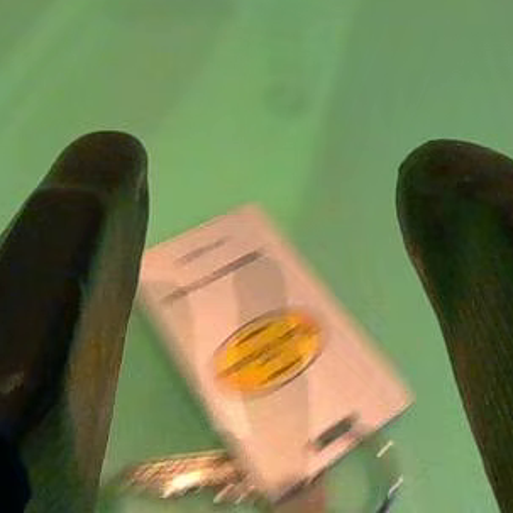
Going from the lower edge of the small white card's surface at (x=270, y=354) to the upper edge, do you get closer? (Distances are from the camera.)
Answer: No
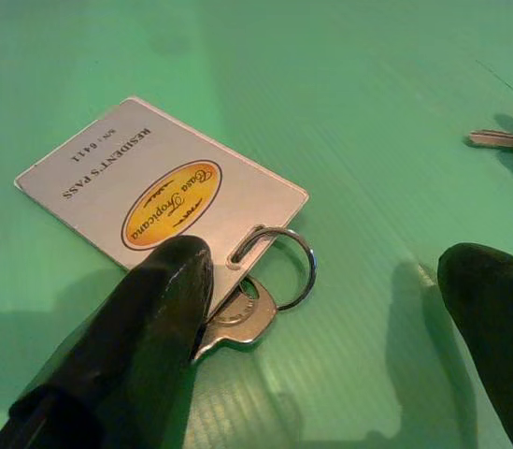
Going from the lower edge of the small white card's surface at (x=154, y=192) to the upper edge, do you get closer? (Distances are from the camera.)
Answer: No
